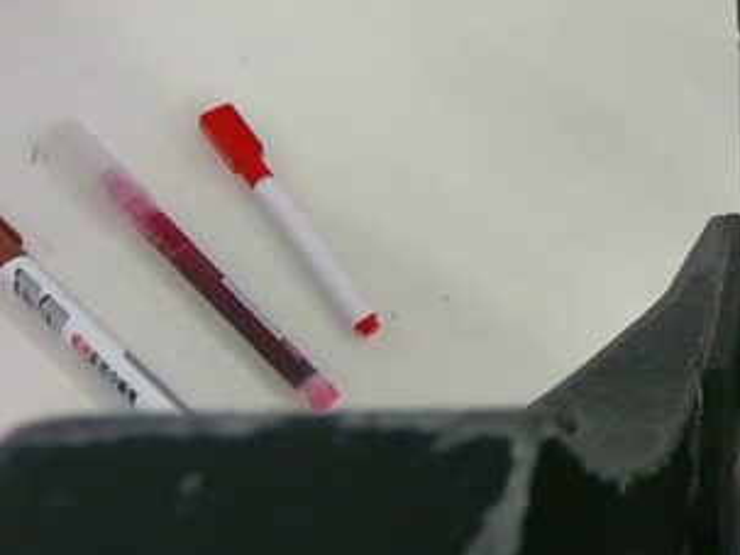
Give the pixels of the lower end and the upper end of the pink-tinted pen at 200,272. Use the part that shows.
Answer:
332,406 and 56,125
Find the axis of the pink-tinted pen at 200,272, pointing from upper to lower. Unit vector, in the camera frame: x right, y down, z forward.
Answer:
[0.66, 0.70, -0.26]
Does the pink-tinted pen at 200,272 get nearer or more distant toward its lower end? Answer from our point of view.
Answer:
Nearer.
